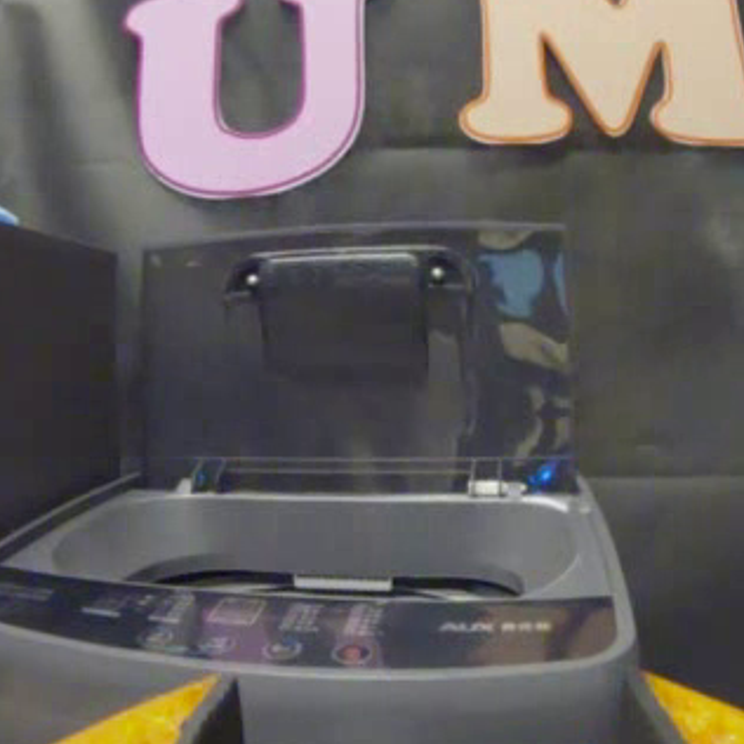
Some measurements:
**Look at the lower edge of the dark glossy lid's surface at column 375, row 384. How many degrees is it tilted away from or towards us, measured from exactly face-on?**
7° away from us.

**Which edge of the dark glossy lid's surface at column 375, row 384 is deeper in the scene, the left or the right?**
The left edge.

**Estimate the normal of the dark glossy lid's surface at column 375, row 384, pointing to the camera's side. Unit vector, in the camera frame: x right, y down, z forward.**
(-0.19, 0.10, -0.98)

